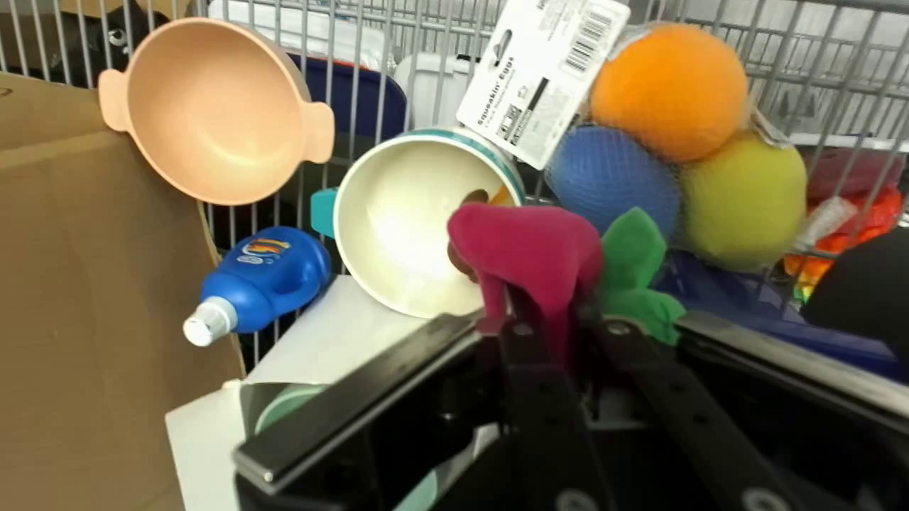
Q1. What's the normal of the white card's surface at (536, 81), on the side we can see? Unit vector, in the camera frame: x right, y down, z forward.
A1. x=-0.58, y=0.13, z=-0.80

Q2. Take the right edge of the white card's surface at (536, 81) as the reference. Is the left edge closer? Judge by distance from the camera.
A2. no

